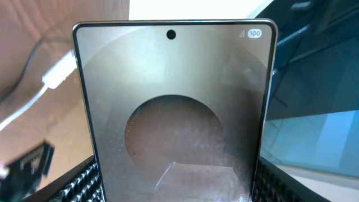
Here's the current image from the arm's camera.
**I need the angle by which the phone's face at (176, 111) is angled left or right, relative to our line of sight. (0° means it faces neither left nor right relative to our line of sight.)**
3 degrees left

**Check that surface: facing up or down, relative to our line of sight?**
Down

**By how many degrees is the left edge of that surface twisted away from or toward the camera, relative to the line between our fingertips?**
2 degrees away

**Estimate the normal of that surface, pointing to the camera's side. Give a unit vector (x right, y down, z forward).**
(-0.04, 0.27, -0.96)

